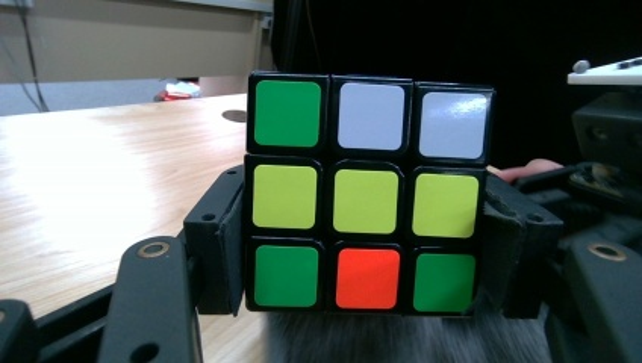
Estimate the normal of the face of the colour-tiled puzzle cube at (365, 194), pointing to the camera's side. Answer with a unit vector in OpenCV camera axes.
[-0.02, 0.11, -0.99]

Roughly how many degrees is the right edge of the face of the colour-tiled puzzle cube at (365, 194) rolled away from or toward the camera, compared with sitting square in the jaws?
1° toward

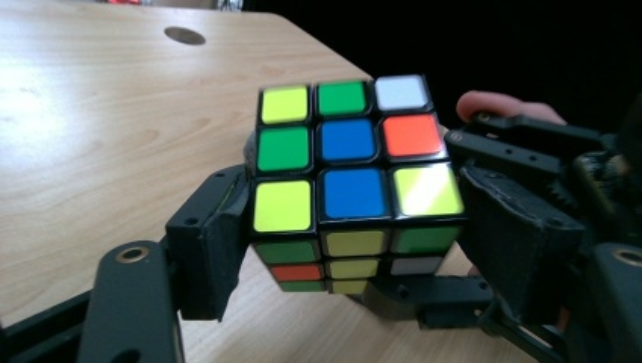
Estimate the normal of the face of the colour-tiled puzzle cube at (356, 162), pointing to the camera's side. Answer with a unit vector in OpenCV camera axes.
[-0.10, -0.50, -0.86]

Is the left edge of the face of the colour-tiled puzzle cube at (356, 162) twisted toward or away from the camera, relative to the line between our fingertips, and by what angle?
6° away

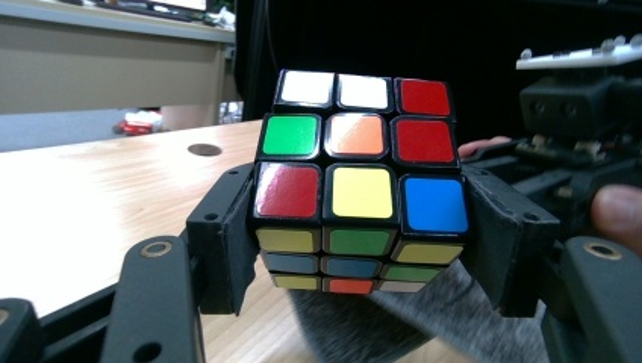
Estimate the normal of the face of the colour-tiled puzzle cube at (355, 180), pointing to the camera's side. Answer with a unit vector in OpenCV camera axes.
[0.01, -0.50, -0.87]

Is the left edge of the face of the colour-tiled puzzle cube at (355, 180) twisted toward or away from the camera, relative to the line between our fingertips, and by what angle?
1° toward

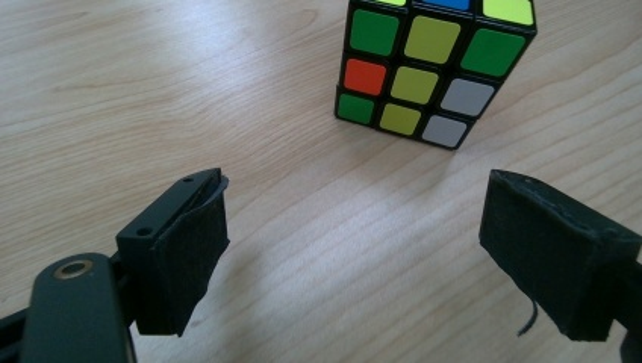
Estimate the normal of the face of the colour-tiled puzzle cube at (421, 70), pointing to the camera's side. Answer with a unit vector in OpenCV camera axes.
[-0.28, 0.78, -0.56]

